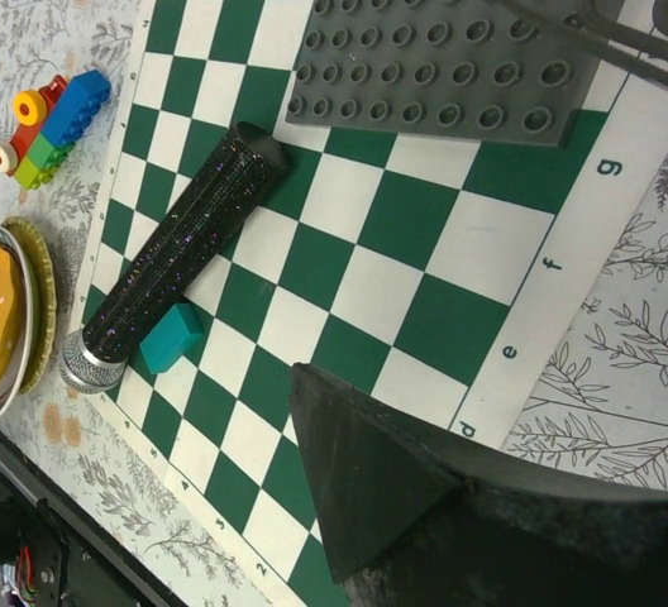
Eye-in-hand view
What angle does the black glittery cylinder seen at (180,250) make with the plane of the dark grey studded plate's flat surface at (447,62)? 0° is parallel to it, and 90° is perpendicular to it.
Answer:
1 degree.
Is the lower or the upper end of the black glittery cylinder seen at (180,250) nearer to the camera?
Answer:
Upper.
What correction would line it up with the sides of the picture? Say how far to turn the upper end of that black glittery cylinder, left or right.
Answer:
Turn it 39 degrees left.
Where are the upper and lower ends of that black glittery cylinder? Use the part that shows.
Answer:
(271,137) and (94,356)
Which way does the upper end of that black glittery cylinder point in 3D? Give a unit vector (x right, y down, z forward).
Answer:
x=0.67, y=-0.61, z=-0.42
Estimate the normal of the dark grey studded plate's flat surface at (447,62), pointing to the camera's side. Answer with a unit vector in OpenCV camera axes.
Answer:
x=-0.56, y=-0.01, z=-0.83
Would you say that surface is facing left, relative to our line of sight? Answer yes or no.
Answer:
Yes.
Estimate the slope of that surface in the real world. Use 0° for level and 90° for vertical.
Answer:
1 degree.
